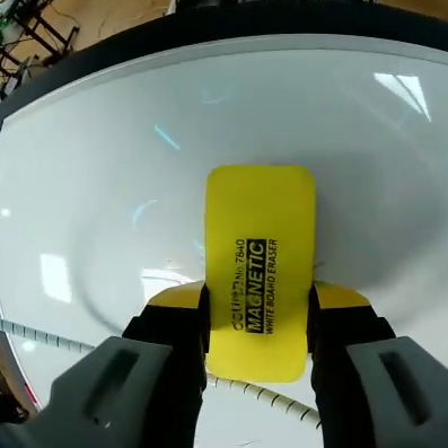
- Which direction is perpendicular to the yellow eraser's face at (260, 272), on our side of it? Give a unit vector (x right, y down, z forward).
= (-0.19, 0.08, -0.98)
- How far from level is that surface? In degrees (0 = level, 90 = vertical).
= 4°.
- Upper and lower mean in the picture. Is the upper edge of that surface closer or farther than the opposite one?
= Closer.
